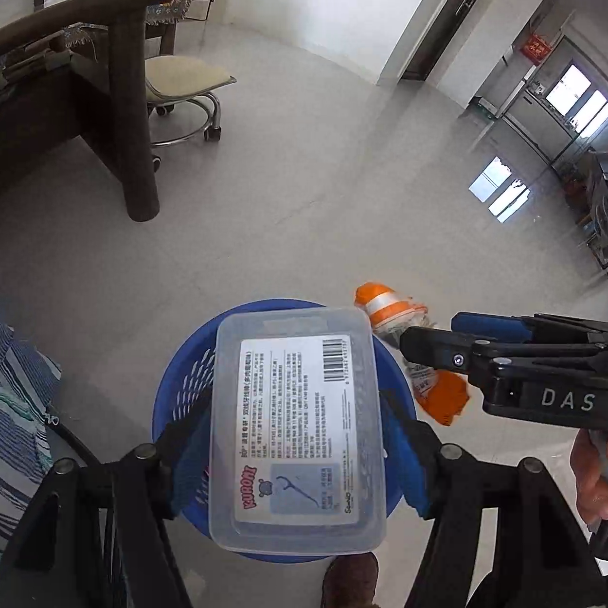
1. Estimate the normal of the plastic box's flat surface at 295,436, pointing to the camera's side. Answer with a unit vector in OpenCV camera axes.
x=-0.02, y=-0.50, z=-0.86
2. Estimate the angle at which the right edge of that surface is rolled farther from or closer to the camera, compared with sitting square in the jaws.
Closer to the camera by 3 deg.
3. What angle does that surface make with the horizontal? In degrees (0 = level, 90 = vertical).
20 deg.
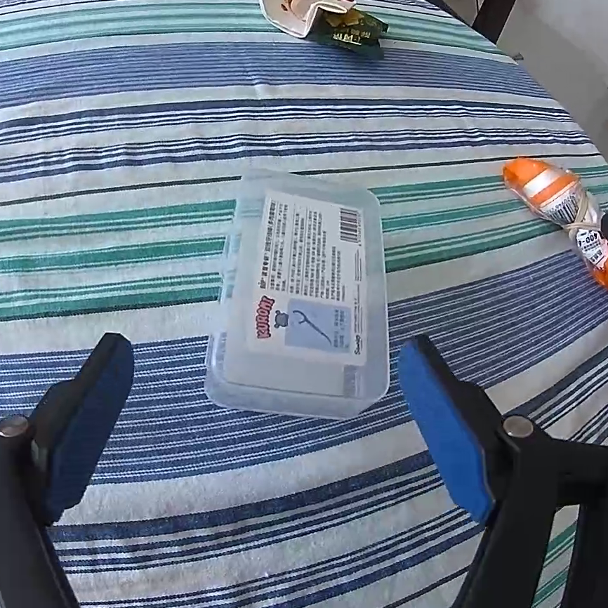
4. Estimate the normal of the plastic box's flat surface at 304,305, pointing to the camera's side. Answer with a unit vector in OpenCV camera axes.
x=0.27, y=-0.40, z=-0.87
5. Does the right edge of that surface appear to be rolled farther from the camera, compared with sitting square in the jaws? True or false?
True.
